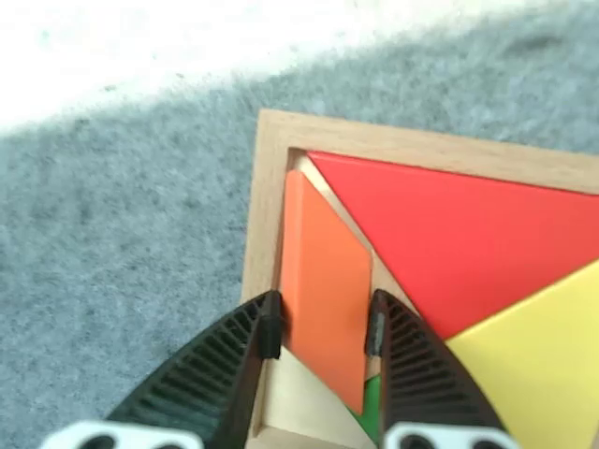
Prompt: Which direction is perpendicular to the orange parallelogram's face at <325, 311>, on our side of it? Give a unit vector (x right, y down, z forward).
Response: [0.44, 0.08, -0.90]

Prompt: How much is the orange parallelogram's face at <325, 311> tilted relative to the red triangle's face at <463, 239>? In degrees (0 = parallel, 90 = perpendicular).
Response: 42°

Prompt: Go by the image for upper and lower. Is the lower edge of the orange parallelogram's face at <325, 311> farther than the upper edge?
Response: yes

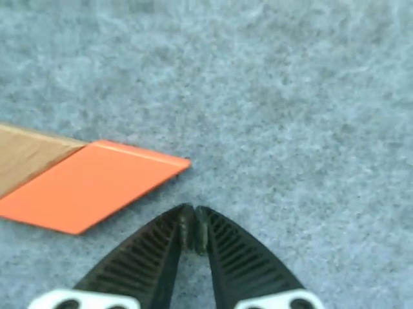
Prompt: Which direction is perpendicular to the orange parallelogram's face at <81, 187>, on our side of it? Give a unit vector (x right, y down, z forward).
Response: [0.02, 0.18, -0.98]

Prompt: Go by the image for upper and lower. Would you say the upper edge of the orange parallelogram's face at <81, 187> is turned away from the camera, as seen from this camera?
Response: no

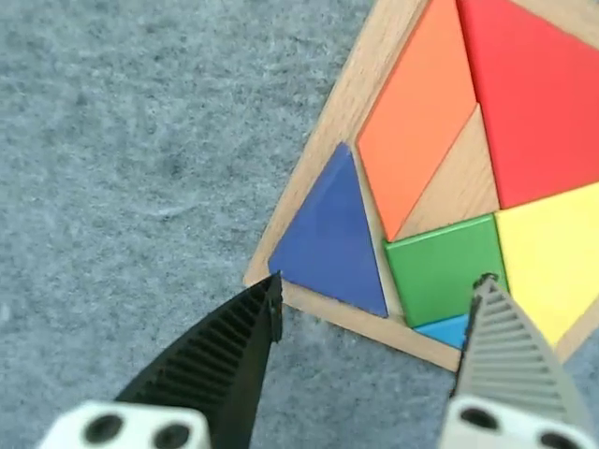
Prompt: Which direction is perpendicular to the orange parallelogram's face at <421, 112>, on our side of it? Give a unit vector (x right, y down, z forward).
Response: [-0.09, 0.37, -0.93]

